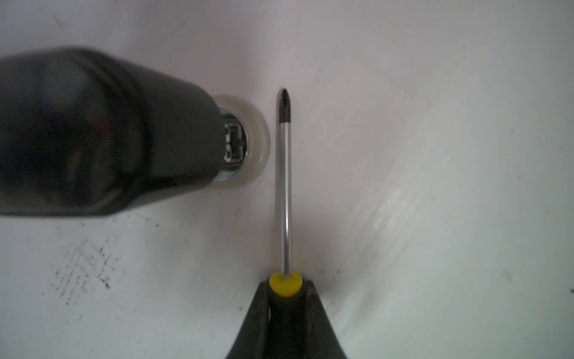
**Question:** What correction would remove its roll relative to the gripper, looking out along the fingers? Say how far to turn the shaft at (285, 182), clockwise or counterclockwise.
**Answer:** turn it 1 deg clockwise

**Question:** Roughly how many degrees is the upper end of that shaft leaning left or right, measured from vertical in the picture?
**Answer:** 1 deg left

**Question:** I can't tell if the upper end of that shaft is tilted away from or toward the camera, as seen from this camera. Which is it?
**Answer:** toward

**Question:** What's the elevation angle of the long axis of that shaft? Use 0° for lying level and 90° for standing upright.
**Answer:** 0 deg

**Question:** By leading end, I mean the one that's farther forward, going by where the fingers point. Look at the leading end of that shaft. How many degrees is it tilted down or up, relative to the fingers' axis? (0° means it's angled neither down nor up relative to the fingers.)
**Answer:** 73 deg up

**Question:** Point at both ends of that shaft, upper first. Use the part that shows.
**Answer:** (283, 88) and (286, 278)

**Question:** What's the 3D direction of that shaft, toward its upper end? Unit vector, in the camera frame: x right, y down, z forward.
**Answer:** x=-0.02, y=-0.98, z=-0.18

